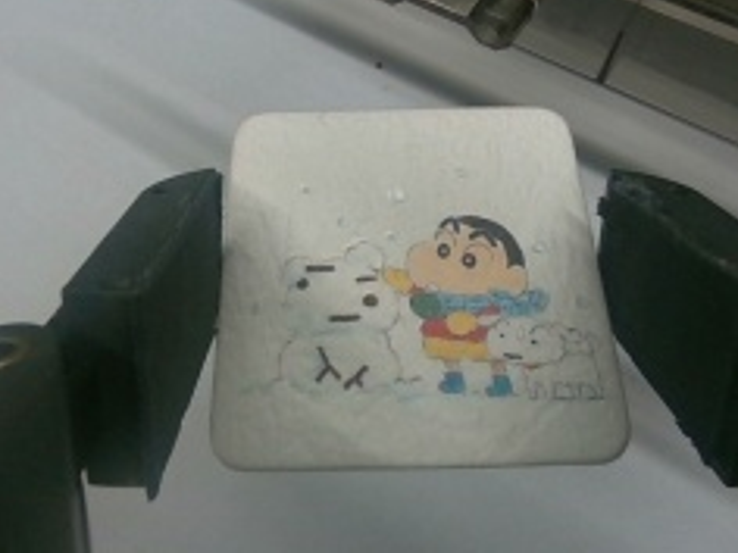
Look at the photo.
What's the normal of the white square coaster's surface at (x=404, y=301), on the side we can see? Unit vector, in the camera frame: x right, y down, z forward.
(0.01, -0.31, -0.95)
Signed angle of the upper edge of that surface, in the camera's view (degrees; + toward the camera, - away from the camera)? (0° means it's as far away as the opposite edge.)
-16
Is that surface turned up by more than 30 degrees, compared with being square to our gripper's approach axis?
yes
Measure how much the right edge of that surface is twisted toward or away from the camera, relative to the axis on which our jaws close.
2 degrees toward
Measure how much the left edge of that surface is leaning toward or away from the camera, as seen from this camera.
3 degrees toward
